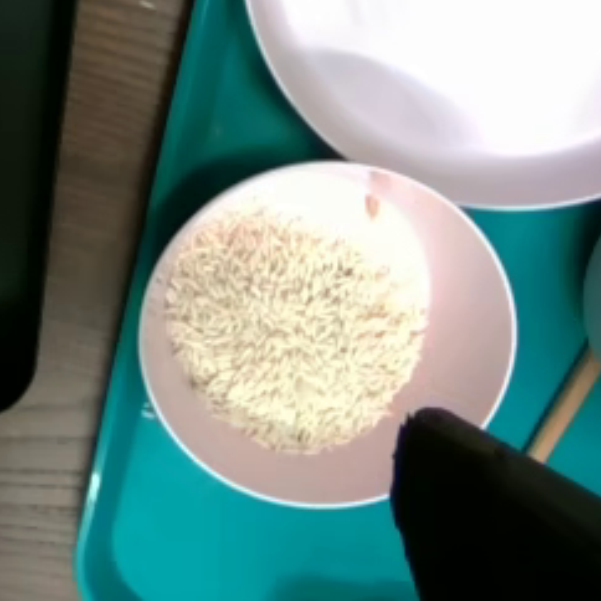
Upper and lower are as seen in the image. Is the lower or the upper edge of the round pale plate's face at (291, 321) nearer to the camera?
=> Upper.
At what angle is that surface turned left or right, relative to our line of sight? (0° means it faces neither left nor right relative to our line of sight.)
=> 13 degrees right.
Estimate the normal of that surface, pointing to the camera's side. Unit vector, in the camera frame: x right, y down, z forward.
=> (0.24, 0.12, -0.96)
